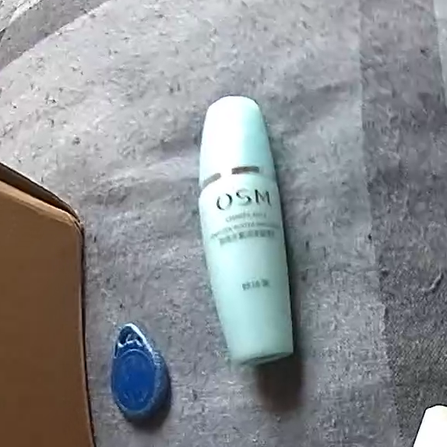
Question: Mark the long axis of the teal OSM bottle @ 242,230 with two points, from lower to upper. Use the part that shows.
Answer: 268,363 and 227,96

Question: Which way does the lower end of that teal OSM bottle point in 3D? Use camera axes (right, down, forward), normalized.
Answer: [0.16, 0.91, -0.38]

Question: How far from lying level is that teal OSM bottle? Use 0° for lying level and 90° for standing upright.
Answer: 3°.

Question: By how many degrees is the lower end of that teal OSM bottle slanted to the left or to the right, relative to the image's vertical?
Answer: To the right by 9°.

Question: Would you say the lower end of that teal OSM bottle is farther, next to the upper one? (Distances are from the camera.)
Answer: No.

